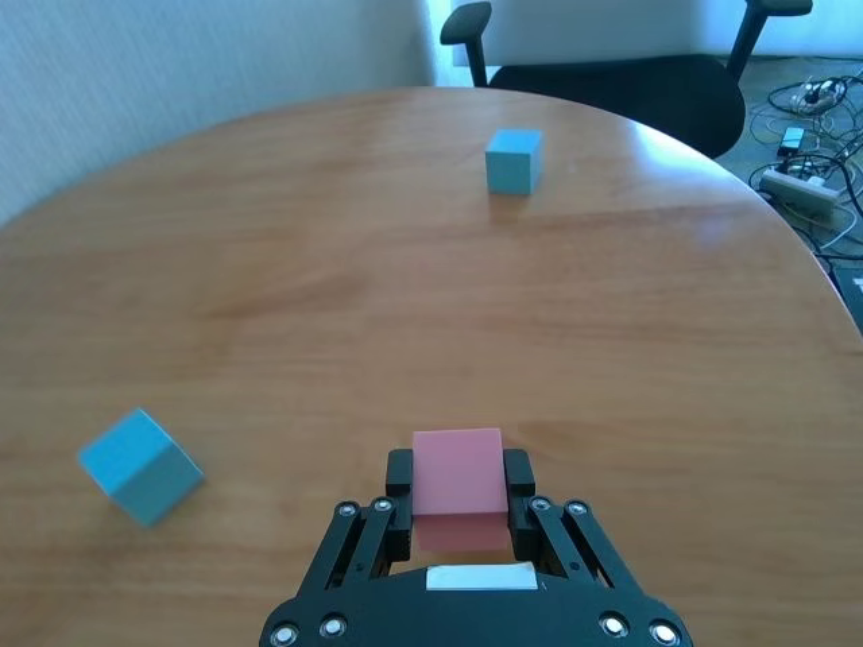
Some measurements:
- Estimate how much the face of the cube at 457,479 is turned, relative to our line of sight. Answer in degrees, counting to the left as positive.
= 4
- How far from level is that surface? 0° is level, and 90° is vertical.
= 5°.
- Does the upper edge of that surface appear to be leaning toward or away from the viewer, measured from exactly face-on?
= Away.
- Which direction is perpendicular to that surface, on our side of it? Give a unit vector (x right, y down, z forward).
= (-0.09, -0.75, -0.65)
